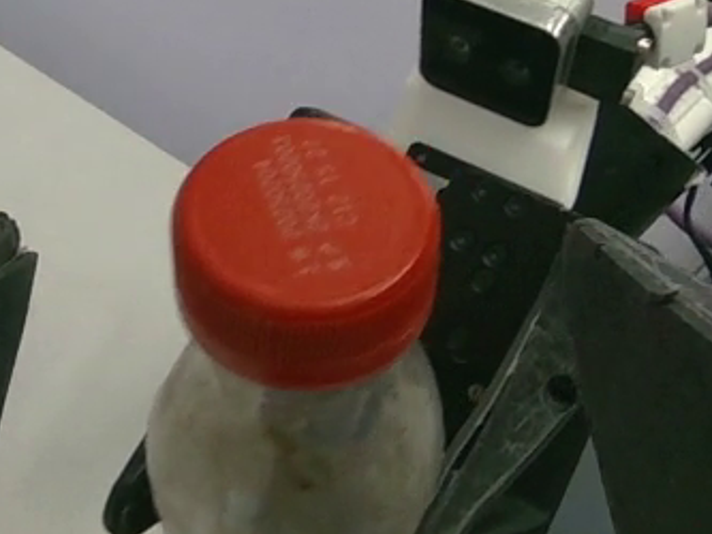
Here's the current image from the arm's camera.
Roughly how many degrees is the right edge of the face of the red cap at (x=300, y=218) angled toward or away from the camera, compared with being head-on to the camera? 1 degree away
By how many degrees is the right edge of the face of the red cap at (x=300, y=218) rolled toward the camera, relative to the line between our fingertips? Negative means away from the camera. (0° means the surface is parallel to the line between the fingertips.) -2
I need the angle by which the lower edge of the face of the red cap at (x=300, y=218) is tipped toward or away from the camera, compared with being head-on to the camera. 39 degrees toward
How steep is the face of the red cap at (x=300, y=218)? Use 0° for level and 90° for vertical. 35 degrees
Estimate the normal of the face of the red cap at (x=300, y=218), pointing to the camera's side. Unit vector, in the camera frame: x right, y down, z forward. x=0.06, y=-0.59, z=-0.81
